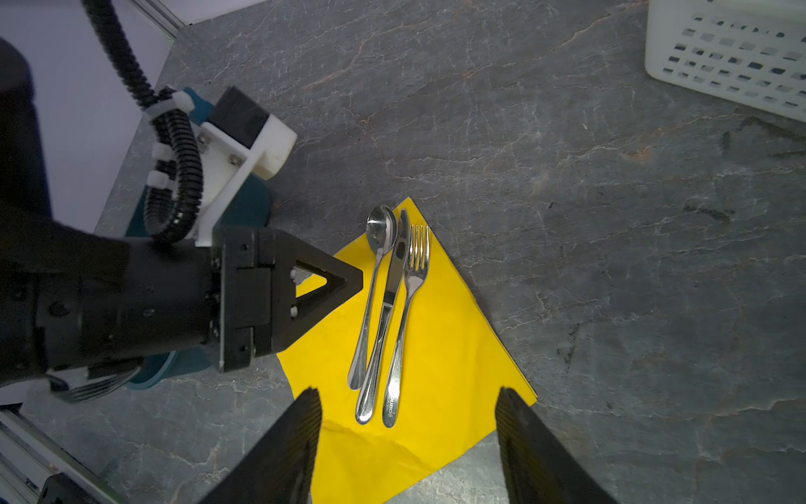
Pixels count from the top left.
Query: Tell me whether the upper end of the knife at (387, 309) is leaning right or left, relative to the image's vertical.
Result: right
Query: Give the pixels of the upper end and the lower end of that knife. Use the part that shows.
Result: (409, 210) and (361, 424)
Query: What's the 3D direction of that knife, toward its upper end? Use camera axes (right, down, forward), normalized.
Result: [0.23, -0.96, 0.18]
